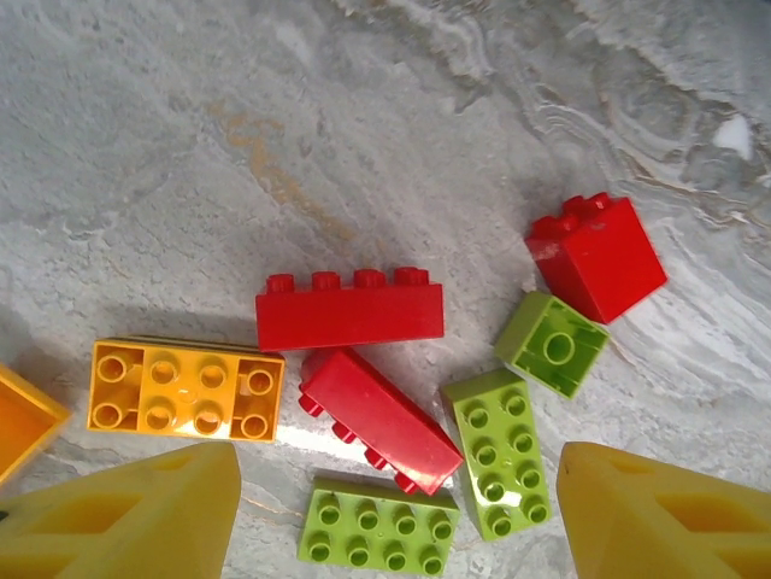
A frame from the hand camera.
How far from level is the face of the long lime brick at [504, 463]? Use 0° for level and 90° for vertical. 1 degree
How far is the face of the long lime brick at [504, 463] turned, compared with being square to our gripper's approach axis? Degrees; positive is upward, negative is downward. 20
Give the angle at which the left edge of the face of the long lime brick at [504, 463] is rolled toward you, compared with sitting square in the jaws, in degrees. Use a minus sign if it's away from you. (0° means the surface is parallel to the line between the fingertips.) 12
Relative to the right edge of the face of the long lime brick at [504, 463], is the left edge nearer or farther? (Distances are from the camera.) nearer
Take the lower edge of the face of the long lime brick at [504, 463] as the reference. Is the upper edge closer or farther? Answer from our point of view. closer
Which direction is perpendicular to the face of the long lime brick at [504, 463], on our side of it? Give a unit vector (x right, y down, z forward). (0.18, 0.10, -0.98)
